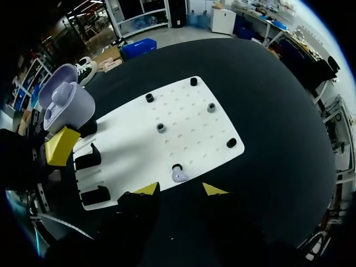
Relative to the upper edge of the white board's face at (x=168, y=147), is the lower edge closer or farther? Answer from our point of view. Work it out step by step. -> Normal (right, down, forward): x=-0.09, y=-0.35, z=-0.93
Result: Closer.
